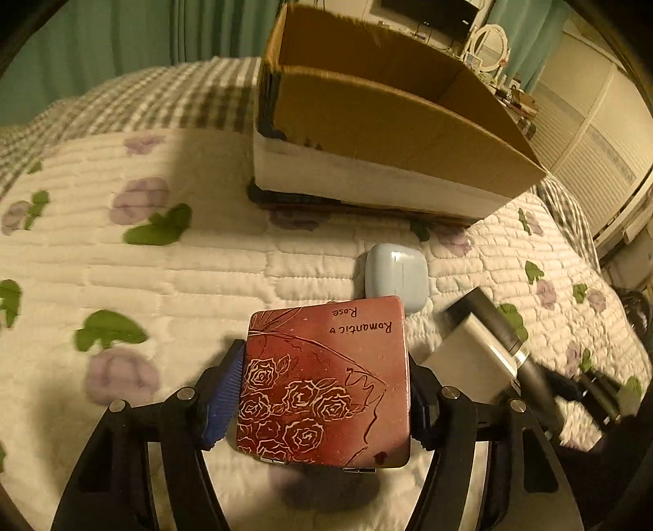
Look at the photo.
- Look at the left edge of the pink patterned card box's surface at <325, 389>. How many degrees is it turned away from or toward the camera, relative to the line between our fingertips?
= away by 19°
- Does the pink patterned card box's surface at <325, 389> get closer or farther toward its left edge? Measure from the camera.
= farther
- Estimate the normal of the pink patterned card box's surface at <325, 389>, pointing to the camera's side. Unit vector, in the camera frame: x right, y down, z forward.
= (-0.27, -0.56, -0.78)
